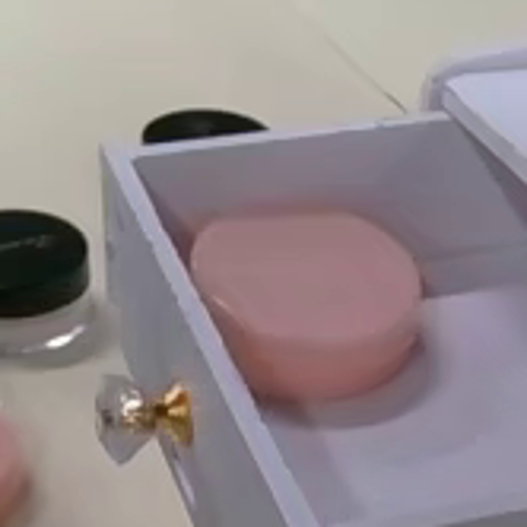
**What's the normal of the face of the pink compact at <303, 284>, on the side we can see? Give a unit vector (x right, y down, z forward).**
x=0.11, y=-0.82, z=-0.57

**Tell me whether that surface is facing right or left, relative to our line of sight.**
Right.

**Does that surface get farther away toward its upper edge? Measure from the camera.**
Yep.

